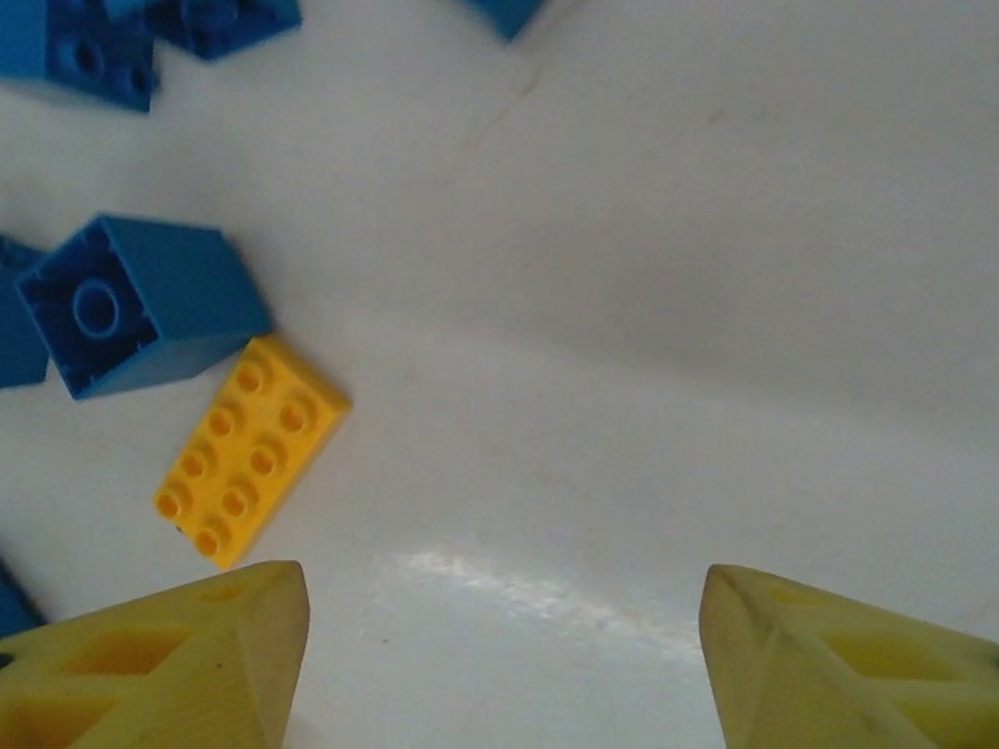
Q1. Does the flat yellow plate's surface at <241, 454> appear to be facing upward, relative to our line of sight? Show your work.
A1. Normal (right, down, forward): x=-0.26, y=0.14, z=-0.96
Result: No.

